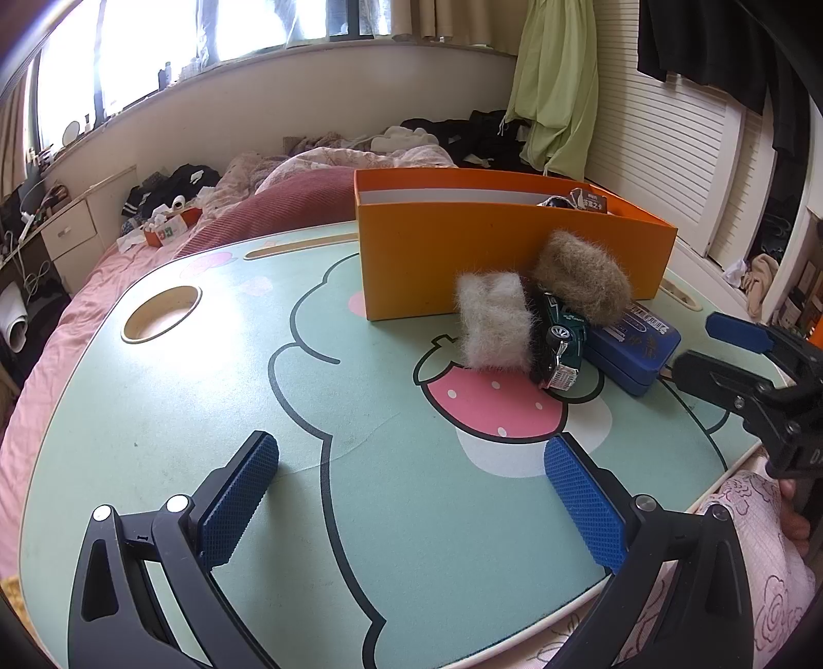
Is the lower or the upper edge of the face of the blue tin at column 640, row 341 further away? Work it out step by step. Normal (right, down, forward): x=-0.01, y=-0.76, z=-0.65
Result: The upper edge
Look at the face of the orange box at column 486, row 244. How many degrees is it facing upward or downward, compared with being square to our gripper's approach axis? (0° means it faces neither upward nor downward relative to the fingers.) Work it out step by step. Normal (right, down, forward): x=0.19, y=0.63, z=-0.75
Fingers: x=-0.02, y=-0.23, z=0.97
Result: 27 degrees downward
